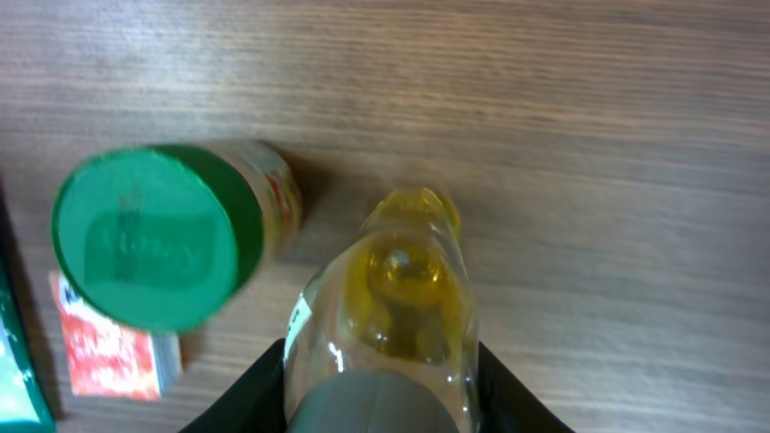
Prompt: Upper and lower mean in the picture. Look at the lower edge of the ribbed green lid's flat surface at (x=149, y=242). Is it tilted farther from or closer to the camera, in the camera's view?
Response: Farther

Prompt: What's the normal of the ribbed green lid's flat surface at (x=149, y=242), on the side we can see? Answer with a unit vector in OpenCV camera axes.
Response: (-0.06, 0.24, -0.97)

